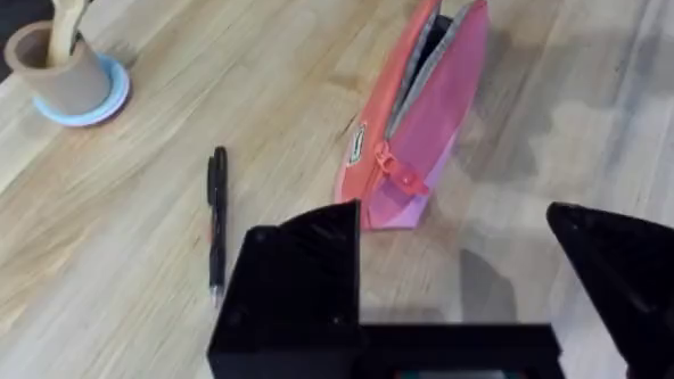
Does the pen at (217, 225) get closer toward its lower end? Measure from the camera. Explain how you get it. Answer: Ends: lower (217, 306); upper (218, 147)
Axis, upper to lower (right, down, forward): x=0.11, y=0.92, z=-0.37
Result: Yes
